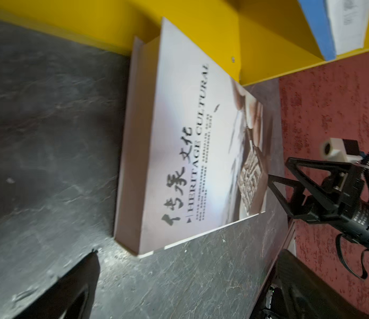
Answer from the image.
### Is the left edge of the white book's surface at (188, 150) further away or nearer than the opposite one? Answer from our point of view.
nearer

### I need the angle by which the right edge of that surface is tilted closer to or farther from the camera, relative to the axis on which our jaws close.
farther from the camera by 47°

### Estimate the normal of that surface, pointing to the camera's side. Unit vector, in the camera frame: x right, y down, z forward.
[0.72, 0.05, -0.69]

